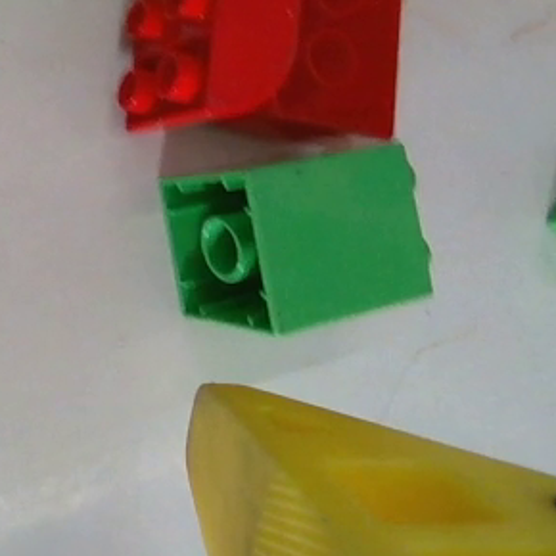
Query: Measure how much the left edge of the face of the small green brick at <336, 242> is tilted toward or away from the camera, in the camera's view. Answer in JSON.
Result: {"direction": "toward", "degrees": 41}
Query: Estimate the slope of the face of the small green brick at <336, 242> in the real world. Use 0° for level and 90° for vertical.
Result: 2°
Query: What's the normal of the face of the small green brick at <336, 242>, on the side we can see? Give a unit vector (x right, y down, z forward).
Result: [0.60, 0.03, -0.80]
